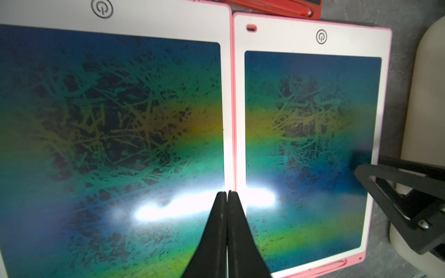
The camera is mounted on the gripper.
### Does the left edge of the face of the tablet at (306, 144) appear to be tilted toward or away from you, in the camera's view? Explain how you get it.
Normal (right, down, forward): [0.26, 0.14, -0.96]
Result: toward

